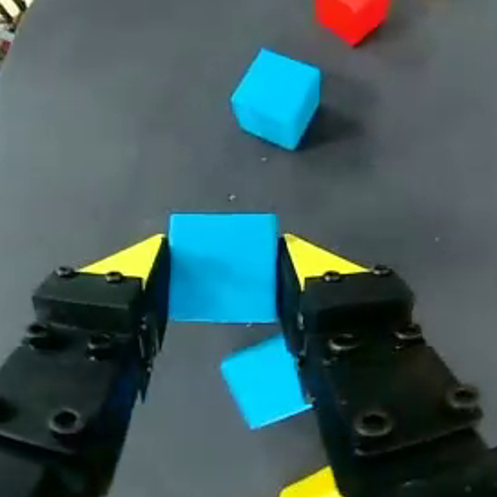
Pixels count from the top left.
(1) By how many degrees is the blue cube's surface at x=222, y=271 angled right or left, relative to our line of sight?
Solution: Left by 6 degrees
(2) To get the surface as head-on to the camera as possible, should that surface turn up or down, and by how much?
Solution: 0 degrees
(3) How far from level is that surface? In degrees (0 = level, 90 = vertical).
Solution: 8 degrees
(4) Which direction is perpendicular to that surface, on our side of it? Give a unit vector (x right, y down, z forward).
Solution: x=-0.03, y=-0.05, z=-1.00
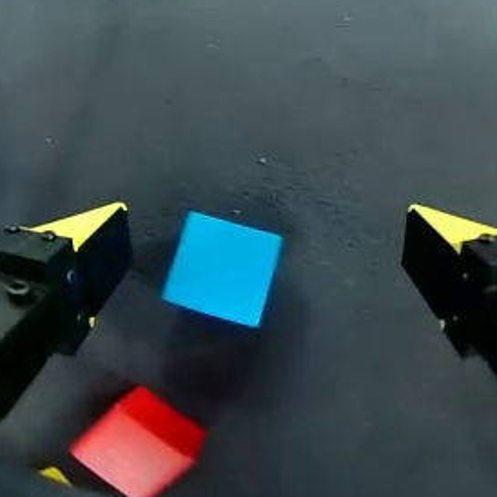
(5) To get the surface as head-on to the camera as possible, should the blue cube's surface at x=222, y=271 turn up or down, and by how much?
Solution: Turn it down by 3 degrees
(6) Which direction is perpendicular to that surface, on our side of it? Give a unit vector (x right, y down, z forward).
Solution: x=0.00, y=-0.12, z=-0.99
